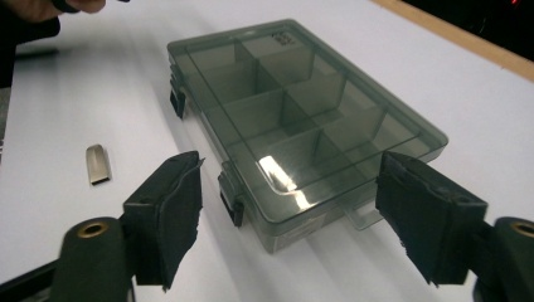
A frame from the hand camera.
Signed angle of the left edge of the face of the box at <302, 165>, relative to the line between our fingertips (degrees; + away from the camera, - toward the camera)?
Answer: -5
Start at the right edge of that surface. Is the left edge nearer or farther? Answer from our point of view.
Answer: Nearer.
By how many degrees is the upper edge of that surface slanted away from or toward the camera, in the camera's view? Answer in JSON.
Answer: {"direction": "away", "degrees": 41}
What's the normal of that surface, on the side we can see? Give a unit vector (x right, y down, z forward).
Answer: (0.09, -0.69, -0.72)
